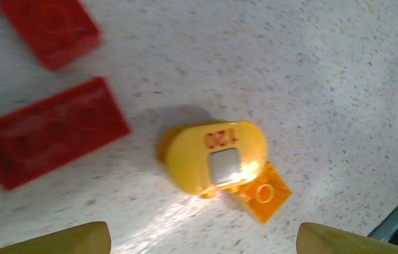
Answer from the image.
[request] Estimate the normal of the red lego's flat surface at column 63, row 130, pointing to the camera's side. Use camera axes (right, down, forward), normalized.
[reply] x=0.37, y=0.03, z=-0.93
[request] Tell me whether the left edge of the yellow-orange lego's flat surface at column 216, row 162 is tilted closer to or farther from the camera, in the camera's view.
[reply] Closer to the camera.
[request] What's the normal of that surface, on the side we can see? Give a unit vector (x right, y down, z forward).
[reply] x=0.34, y=0.03, z=-0.94
